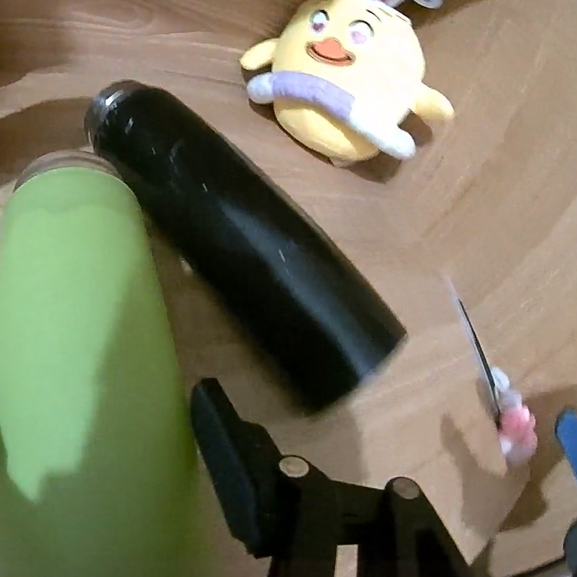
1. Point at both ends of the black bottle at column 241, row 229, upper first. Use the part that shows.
column 101, row 91 and column 362, row 382
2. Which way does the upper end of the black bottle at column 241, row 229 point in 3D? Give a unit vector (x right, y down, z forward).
[-0.65, -0.75, 0.13]
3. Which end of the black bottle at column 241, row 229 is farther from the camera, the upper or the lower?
Upper
